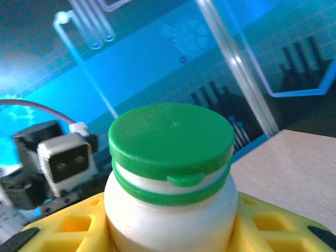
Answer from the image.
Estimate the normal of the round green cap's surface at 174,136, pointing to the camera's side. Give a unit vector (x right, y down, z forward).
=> [0.00, -0.86, -0.52]
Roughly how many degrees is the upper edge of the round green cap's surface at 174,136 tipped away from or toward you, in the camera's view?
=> away from me by 56 degrees
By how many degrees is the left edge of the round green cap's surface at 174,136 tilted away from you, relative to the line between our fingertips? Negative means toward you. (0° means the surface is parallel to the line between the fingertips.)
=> -1
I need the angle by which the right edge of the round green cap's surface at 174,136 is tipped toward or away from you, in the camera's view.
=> away from me by 2 degrees
